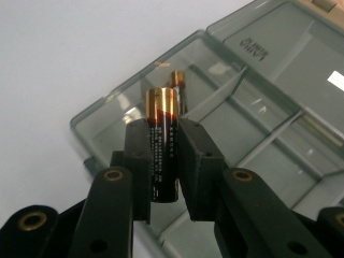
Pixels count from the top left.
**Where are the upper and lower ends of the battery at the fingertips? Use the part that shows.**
(x=163, y=88) and (x=166, y=202)

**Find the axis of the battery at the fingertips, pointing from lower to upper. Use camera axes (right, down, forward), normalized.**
x=-0.03, y=-1.00, z=0.09

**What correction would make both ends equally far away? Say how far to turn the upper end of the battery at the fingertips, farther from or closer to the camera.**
Turn it 1° closer to the camera

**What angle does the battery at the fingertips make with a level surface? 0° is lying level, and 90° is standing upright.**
17°

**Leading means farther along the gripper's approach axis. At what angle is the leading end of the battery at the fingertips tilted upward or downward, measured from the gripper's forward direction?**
67° up

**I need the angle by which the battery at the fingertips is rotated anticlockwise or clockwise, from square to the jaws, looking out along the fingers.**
1° anticlockwise

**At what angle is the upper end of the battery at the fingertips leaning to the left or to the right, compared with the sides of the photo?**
2° left

